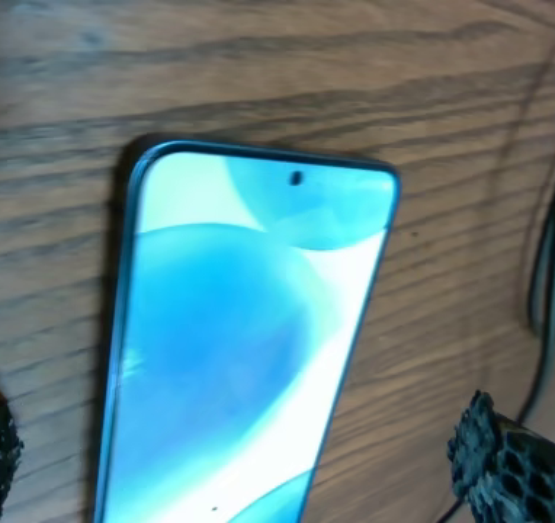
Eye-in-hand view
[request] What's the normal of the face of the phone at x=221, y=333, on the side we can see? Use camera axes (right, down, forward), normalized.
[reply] x=0.59, y=0.39, z=-0.71
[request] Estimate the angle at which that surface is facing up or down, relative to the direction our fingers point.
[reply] Down by 1°.
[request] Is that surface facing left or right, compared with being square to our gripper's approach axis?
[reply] Right.
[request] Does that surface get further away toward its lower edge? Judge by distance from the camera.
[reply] Yep.
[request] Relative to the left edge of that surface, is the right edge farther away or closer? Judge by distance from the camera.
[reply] Farther away.
